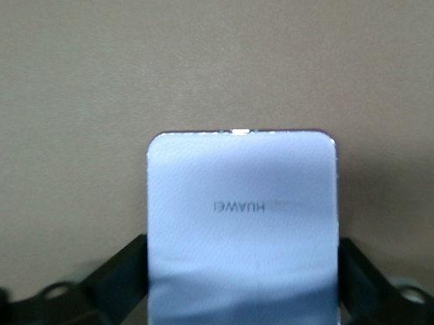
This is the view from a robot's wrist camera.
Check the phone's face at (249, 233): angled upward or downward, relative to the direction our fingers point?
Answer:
up
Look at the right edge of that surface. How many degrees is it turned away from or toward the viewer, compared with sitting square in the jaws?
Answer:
2° toward
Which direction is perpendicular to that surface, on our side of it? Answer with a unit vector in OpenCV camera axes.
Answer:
[-0.19, 0.03, -0.98]
